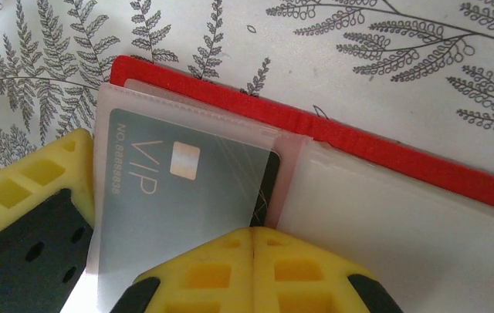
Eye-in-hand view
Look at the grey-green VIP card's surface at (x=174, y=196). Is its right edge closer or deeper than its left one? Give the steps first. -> Normal (right, down, forward): [-0.26, 0.30, -0.92]
Result: closer
